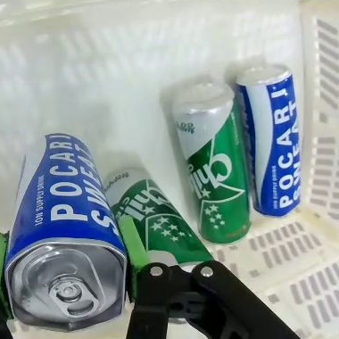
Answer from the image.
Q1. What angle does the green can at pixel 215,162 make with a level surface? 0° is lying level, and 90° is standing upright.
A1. 3 deg

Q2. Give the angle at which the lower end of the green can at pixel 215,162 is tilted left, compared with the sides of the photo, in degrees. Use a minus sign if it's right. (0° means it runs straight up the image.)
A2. -10

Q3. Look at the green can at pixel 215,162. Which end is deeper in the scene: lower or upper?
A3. lower

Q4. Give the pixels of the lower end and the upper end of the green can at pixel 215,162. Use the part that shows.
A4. 226,243 and 197,83

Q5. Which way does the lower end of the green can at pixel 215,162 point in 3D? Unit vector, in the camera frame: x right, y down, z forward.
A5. [0.23, 0.87, 0.44]

